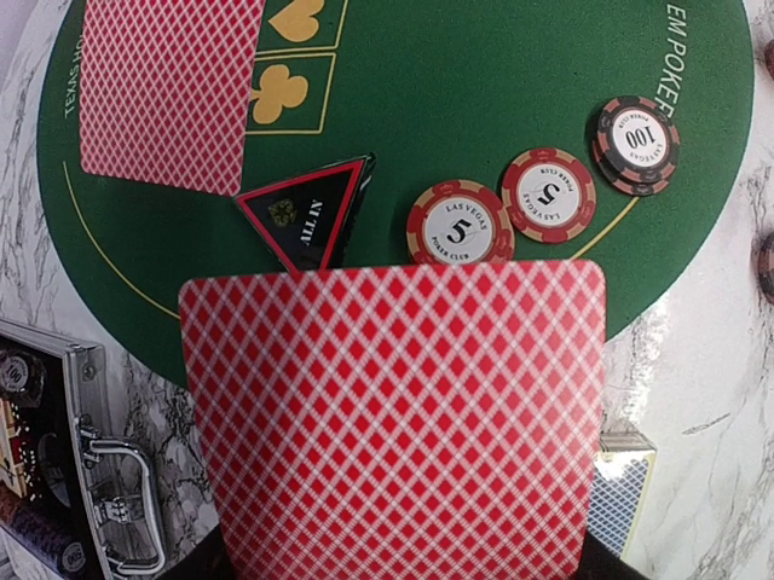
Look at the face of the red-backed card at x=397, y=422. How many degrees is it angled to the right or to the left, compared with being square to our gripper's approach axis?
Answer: 4 deg left
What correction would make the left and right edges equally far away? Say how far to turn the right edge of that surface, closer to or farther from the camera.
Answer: Turn it 4 deg farther from the camera
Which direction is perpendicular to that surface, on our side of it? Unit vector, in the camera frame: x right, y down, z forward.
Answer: (-0.09, 0.06, -0.99)
